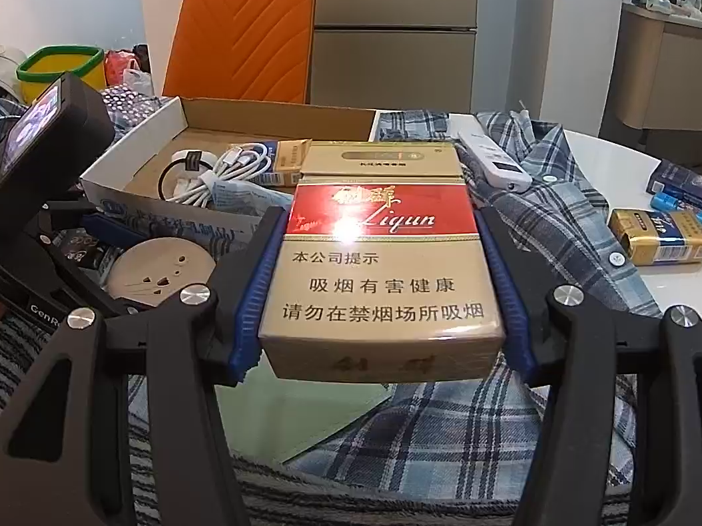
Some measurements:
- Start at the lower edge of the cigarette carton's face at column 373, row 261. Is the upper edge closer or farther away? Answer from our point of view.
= Farther away
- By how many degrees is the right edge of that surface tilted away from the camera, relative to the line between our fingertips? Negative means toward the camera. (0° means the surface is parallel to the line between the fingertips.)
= 1
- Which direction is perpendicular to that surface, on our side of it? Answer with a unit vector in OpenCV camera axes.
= x=-0.03, y=-0.66, z=-0.75
